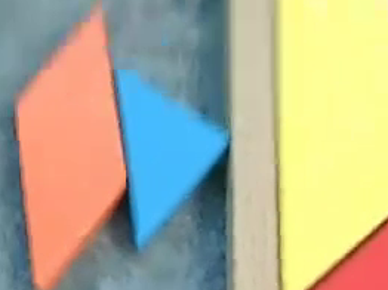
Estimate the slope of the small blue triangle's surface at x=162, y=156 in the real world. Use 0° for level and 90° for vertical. 2°
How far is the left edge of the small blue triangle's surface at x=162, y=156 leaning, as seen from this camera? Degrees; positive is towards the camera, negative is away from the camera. 3
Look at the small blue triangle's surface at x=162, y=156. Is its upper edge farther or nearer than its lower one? farther
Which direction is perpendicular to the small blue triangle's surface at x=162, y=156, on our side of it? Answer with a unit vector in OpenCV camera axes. [0.09, -0.42, -0.90]
